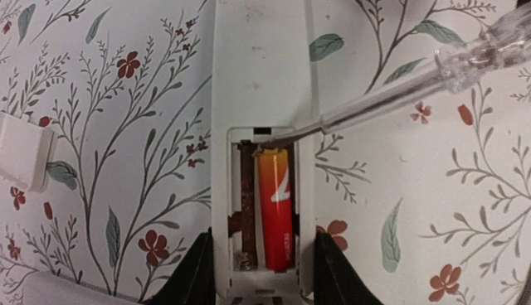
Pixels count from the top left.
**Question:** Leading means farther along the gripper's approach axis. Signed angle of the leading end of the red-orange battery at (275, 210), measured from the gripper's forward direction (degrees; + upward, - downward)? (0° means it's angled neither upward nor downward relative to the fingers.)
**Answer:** 56

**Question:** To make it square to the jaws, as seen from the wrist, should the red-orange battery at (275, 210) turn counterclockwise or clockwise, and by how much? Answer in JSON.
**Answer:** {"turn": "CW", "degrees": 4}

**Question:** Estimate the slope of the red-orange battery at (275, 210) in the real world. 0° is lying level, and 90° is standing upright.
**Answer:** 7°

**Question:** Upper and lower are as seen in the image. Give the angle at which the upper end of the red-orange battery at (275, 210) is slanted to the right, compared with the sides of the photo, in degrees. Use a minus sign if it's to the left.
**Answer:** -3

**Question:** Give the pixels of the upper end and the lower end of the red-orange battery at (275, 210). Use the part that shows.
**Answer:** (272, 149) and (279, 271)

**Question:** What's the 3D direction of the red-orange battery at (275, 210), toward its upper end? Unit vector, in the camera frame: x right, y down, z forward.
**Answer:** [-0.06, -1.00, -0.02]

